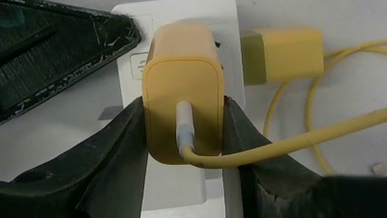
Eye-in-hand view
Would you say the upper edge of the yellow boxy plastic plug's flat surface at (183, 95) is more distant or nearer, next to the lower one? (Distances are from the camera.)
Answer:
Nearer
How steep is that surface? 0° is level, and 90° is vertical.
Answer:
30 degrees
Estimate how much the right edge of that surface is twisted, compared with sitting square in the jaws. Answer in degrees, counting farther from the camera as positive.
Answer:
5
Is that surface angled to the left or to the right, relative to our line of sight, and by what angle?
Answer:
2 degrees right
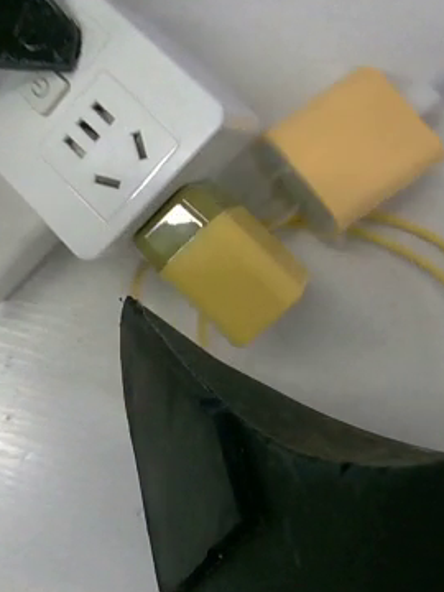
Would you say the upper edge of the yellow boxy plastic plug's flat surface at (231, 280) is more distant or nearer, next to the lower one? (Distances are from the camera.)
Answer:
Nearer
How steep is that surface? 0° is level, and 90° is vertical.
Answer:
16 degrees
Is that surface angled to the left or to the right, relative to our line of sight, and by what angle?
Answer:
3 degrees left
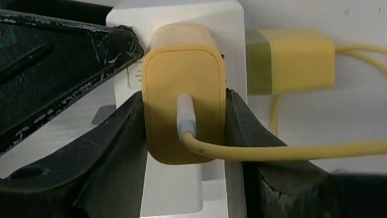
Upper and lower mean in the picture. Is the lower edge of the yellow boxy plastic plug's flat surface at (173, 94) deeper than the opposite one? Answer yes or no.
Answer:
Yes
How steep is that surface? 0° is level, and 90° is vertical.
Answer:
13 degrees
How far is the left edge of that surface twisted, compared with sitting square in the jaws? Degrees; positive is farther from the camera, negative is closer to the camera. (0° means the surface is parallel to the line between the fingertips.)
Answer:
-4
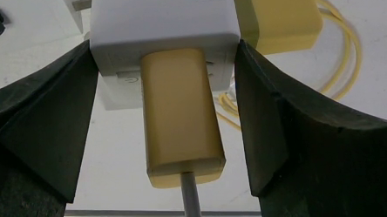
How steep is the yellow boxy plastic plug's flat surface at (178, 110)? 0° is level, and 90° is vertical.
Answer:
64 degrees
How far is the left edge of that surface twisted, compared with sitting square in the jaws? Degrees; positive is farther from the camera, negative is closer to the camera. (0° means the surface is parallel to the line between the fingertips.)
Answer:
3
